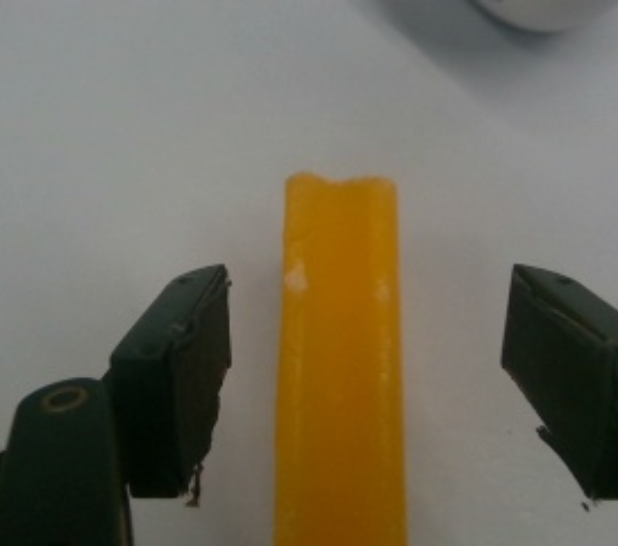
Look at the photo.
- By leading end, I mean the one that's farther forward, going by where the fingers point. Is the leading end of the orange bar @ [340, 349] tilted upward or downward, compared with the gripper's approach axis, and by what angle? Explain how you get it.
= Ends: upper [338, 173]; lower [343, 545]
Axis, lower to upper (right, down, forward): x=0.00, y=-0.97, z=0.26
Fingers: x=0.03, y=-0.31, z=0.95
Result: upward by 57 degrees
